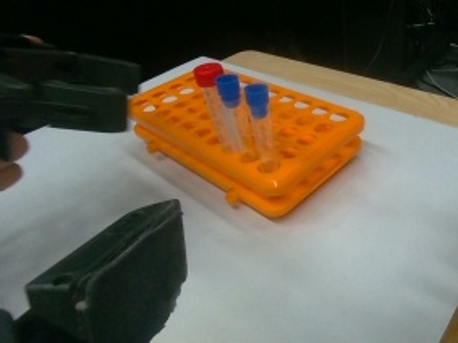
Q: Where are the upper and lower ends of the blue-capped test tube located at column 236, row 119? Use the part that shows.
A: column 224, row 74 and column 247, row 161
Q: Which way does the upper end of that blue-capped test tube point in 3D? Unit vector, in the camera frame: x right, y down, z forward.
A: x=-0.20, y=-0.60, z=-0.77
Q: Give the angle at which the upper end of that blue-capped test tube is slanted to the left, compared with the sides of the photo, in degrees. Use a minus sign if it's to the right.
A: 15
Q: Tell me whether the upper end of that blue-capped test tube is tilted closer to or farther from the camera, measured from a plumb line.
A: Closer to the camera.
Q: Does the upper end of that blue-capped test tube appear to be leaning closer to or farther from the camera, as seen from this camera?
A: Closer to the camera.
